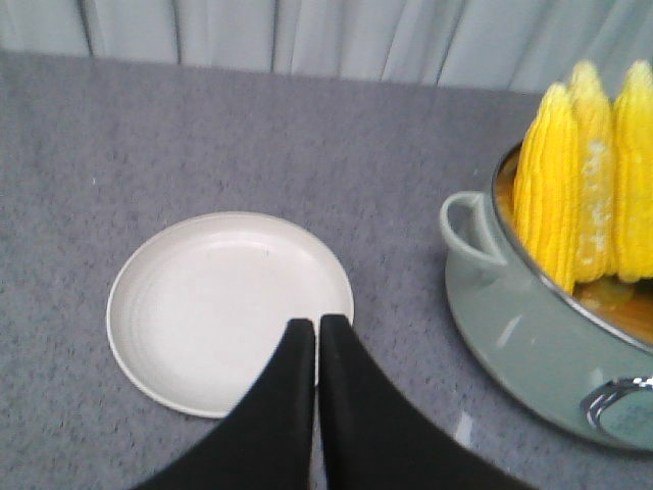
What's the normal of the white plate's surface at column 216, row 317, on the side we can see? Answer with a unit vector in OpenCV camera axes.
(0.12, -0.64, -0.76)

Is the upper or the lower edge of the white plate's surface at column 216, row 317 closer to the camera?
The lower edge

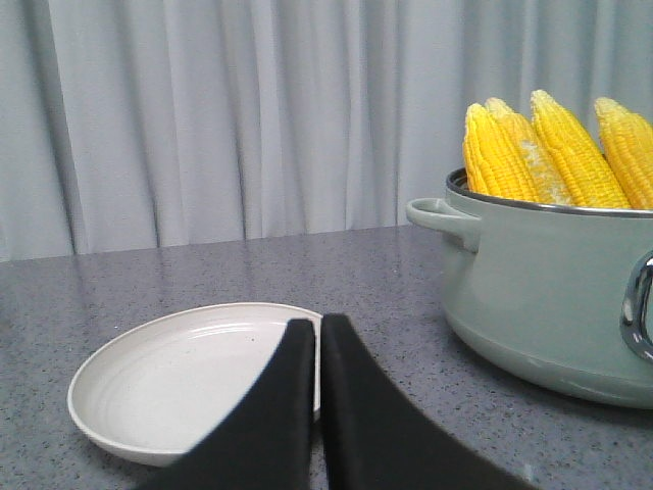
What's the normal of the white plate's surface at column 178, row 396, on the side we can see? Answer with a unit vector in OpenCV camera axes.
(-0.03, -0.95, -0.31)

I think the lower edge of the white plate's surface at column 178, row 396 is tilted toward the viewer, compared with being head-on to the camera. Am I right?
Yes

